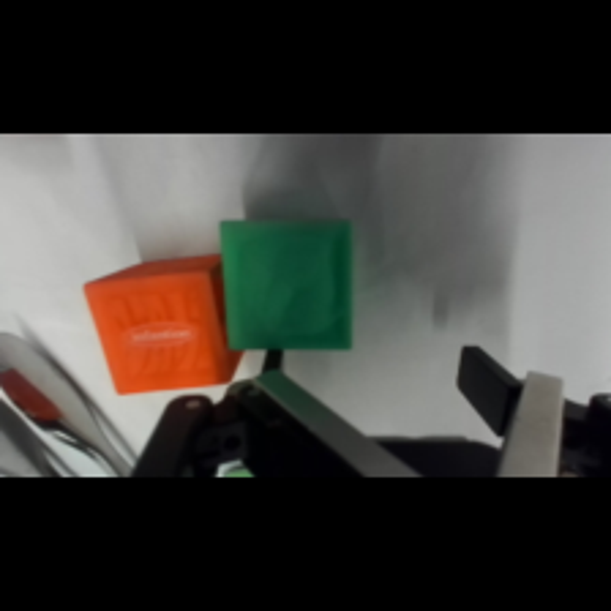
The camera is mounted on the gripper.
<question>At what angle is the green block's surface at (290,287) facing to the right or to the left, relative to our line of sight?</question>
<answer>Left by 6 degrees</answer>
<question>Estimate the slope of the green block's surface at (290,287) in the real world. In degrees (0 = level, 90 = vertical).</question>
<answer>3 degrees</answer>
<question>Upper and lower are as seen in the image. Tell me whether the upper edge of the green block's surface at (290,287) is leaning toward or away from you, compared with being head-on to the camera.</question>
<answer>Toward</answer>
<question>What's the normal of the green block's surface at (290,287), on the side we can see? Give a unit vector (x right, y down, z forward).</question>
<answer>[-0.05, 0.22, -0.97]</answer>
